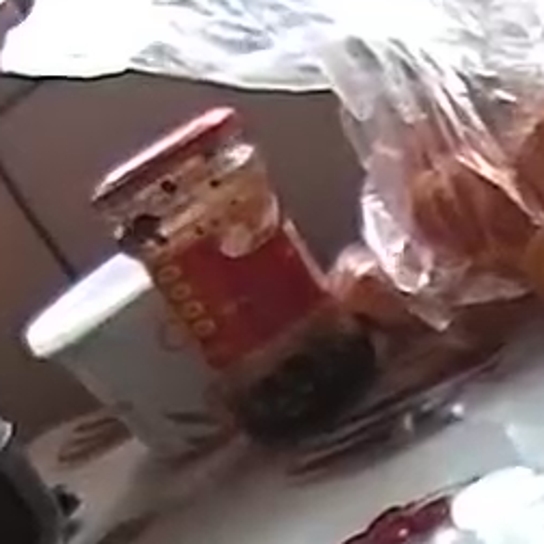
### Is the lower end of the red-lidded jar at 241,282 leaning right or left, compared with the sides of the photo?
right

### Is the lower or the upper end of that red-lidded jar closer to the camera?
the upper end

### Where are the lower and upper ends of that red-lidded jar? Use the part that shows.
324,426 and 160,140

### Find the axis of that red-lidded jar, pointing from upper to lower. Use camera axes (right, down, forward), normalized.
x=0.49, y=0.85, z=0.19

